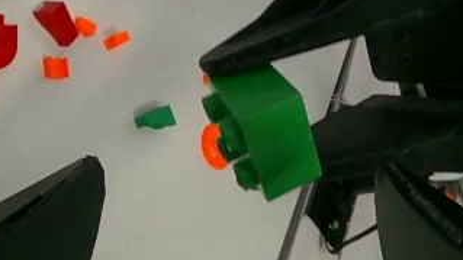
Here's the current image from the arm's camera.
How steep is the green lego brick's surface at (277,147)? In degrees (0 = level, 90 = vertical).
57 degrees

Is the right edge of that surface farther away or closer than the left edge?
Farther away

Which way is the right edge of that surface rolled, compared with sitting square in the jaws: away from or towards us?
Away

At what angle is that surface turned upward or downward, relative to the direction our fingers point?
15 degrees up

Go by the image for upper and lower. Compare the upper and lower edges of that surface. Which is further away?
Lower

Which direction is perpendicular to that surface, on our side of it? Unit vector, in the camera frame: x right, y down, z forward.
(0.23, 0.59, -0.77)

